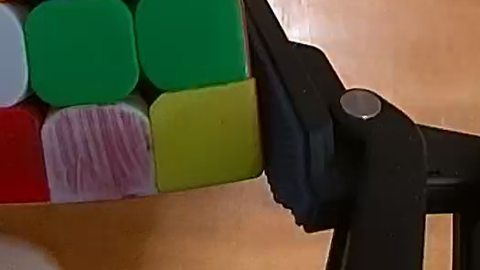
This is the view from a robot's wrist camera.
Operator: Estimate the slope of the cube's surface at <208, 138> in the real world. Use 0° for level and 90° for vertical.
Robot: 3°
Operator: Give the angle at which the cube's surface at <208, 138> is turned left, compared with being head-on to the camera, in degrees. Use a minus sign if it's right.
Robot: -8
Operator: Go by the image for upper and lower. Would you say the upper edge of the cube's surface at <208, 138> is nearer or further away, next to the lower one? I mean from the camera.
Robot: nearer
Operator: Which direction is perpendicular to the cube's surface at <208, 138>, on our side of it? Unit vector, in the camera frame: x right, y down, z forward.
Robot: (0.19, 0.26, -0.95)
